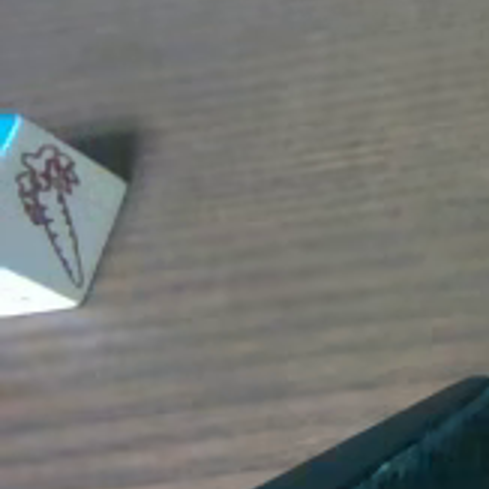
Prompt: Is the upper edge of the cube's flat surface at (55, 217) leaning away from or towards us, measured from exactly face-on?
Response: away from us

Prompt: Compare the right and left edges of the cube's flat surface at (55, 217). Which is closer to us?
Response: the left edge

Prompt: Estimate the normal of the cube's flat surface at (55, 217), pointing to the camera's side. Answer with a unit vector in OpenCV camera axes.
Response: [0.83, -0.10, -0.55]

